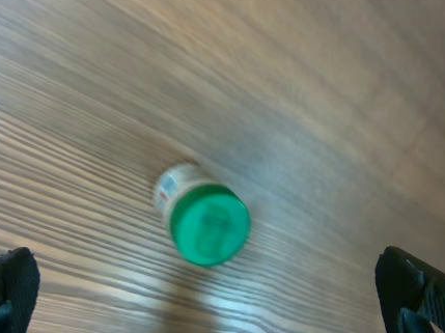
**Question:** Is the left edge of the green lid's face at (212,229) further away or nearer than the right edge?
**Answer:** Nearer

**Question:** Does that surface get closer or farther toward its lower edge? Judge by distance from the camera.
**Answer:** Farther

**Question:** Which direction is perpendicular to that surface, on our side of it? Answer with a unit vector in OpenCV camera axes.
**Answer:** [0.39, 0.32, -0.86]

